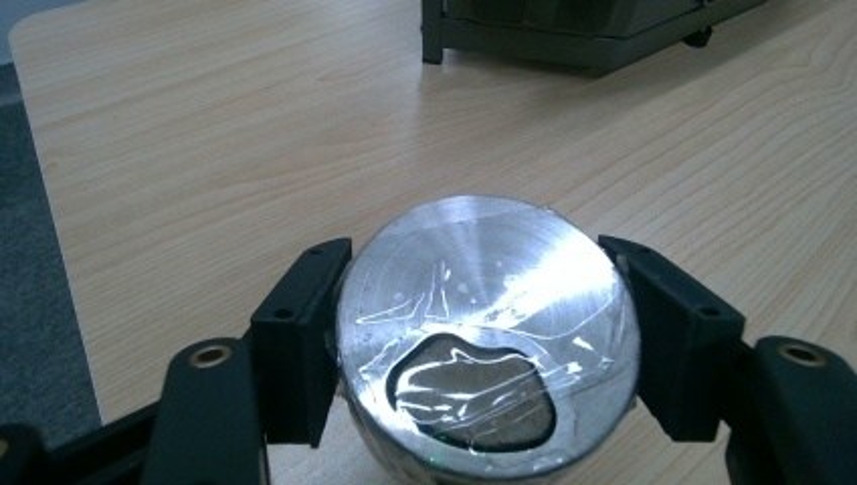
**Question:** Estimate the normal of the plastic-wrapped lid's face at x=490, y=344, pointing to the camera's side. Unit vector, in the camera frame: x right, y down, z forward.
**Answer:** [0.01, -0.55, -0.83]

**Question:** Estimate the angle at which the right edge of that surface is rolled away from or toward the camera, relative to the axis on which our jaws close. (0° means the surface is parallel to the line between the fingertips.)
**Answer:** 1 degree away from the camera.

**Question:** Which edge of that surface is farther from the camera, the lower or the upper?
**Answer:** The upper edge.

